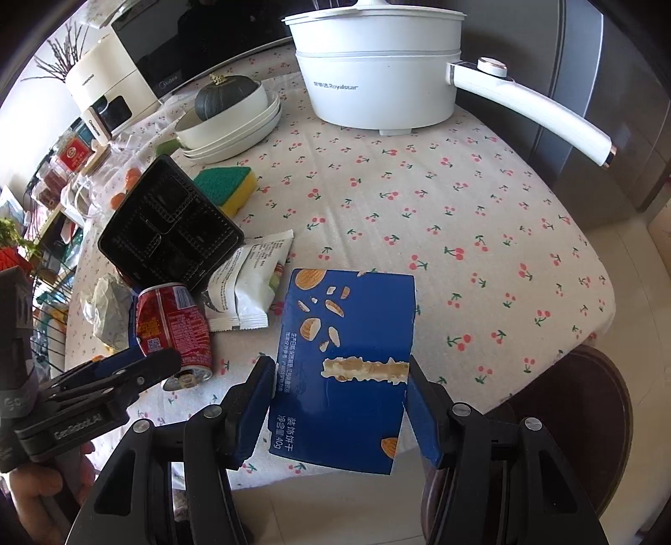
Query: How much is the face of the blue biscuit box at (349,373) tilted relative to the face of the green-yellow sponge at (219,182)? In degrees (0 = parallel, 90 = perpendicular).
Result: 12 deg
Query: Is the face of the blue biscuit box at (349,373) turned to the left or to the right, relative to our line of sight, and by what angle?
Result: left by 6 deg
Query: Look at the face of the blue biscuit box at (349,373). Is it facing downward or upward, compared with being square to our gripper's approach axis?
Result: up
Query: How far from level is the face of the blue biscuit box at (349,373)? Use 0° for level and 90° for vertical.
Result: 14 deg
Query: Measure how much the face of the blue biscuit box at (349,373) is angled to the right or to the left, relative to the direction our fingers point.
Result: left by 10 deg
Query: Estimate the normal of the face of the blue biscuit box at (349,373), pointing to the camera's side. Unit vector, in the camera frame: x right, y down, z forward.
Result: (-0.17, -0.27, -0.95)
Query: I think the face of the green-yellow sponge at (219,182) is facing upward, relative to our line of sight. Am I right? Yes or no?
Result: yes
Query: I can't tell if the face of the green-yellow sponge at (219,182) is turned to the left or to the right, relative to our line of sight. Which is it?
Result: left
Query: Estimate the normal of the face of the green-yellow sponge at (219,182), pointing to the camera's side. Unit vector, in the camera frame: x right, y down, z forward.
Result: (-0.19, -0.47, -0.86)
